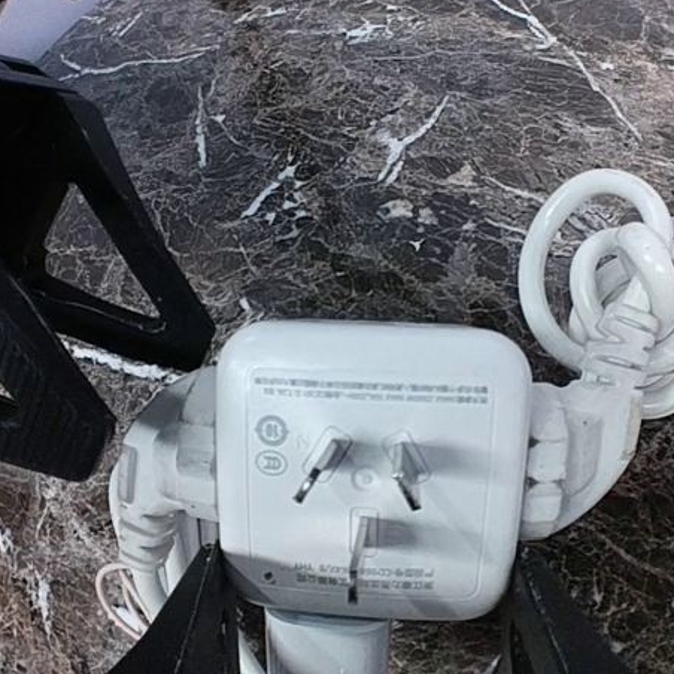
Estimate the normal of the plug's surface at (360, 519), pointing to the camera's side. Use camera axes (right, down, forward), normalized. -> (-0.13, 0.02, -0.99)
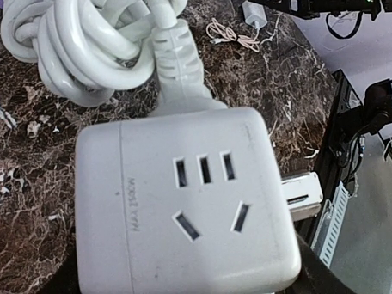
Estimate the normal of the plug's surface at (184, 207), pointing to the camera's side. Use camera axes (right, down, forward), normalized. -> (0.04, -0.40, -0.92)
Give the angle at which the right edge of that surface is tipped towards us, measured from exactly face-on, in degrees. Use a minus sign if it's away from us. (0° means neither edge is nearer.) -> 0
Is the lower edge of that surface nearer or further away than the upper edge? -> nearer
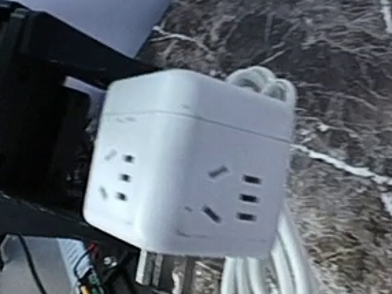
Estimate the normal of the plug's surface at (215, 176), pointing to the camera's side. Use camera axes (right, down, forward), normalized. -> (0.49, 0.01, -0.87)
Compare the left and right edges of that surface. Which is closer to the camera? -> left
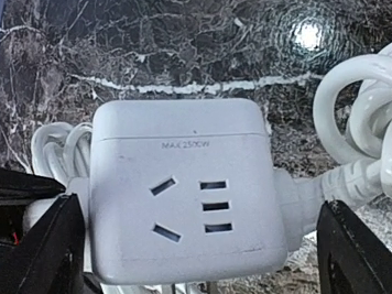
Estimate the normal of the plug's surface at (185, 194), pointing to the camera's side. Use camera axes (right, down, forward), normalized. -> (0.09, -0.36, -0.93)
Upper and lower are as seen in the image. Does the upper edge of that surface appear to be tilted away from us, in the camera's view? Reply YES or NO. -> YES
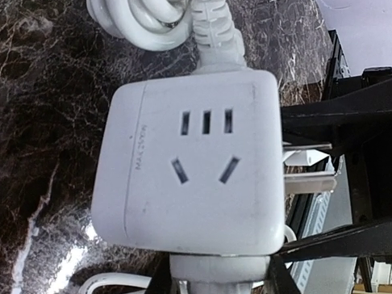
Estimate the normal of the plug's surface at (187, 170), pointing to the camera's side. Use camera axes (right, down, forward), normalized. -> (-0.24, -0.32, -0.92)
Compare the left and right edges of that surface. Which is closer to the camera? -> right
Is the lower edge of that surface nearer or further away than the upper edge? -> nearer
